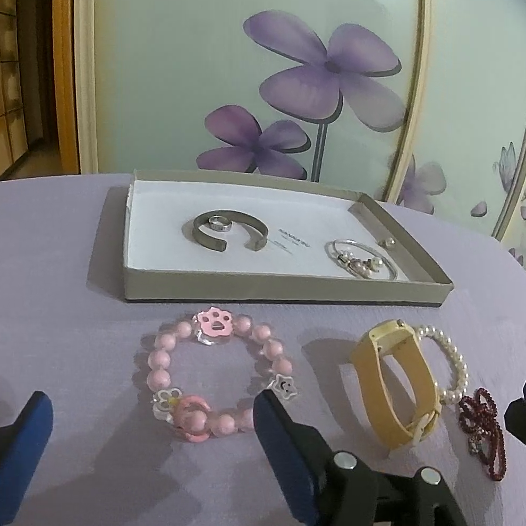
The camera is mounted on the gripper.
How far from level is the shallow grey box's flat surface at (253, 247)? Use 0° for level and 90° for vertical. 1°
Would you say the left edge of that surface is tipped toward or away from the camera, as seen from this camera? toward
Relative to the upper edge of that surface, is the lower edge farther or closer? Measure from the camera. closer
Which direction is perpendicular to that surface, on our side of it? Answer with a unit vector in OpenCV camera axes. x=0.24, y=-0.80, z=-0.55
